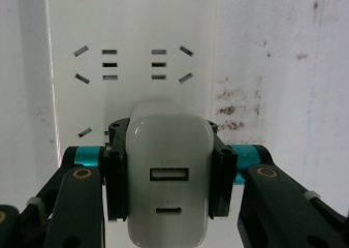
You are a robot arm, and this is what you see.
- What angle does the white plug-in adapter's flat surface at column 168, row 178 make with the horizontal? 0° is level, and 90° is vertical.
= 3°
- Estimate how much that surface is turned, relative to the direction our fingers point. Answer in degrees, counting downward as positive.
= -6
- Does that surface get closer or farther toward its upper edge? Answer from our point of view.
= Closer
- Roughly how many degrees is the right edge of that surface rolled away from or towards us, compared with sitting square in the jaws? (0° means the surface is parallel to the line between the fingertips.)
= 1° away
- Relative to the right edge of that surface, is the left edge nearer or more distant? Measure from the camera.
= Nearer
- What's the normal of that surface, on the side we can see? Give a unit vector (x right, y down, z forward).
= [0.18, 0.21, -0.96]
